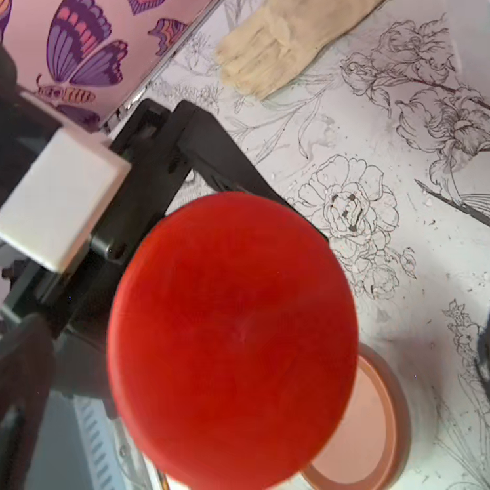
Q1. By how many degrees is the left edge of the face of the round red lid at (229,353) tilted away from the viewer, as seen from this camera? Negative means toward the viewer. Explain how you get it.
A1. Normal (right, down, forward): [0.10, -0.03, -0.99]
Result: -4

